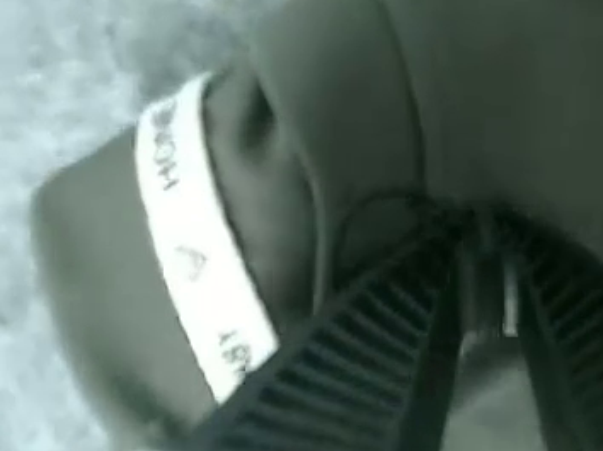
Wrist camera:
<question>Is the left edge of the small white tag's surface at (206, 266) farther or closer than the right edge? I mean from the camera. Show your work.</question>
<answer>Normal (right, down, forward): (-0.45, 0.18, -0.87)
Result: farther</answer>
